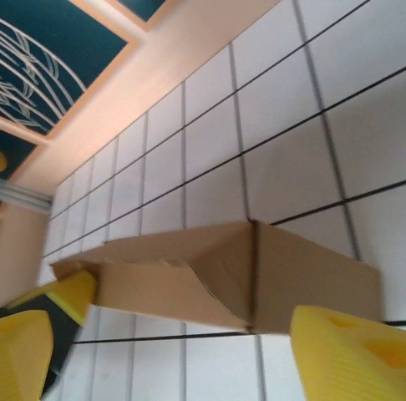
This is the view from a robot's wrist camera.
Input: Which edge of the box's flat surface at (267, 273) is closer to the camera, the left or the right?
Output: The left edge.
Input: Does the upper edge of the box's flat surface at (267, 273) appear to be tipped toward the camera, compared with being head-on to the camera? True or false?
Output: False.
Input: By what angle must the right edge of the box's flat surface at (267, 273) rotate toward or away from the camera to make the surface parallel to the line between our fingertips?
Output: Turn it 38 deg toward the camera.
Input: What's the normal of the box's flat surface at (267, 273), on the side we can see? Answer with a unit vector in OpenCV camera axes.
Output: [0.69, -0.24, -0.69]
